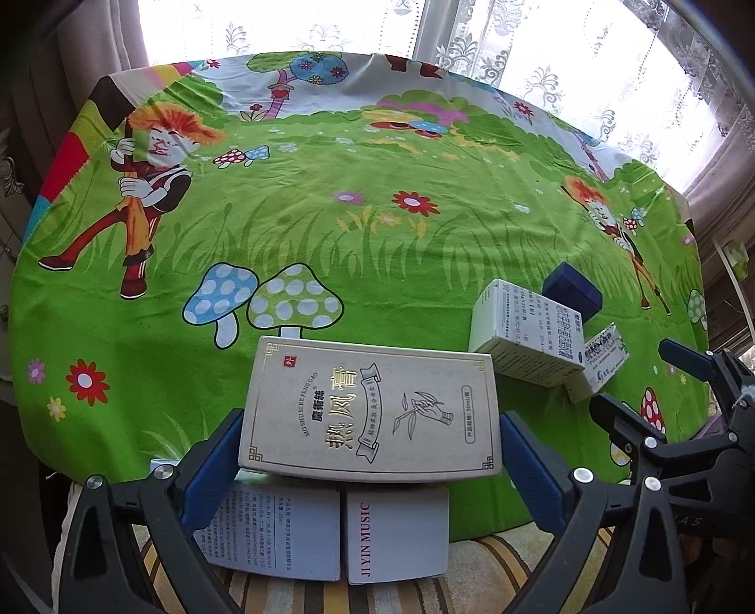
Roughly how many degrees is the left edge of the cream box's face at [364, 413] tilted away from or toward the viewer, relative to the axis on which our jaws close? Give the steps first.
Normal (right, down, forward): (0.12, -0.55, -0.82)
Line between the fingertips: (1.00, 0.01, 0.03)
Result: Toward the viewer by 5 degrees

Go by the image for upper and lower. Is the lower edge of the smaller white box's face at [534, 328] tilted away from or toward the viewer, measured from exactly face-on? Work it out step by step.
Normal (right, down, forward): (0.12, -0.51, -0.85)
Result: Toward the viewer

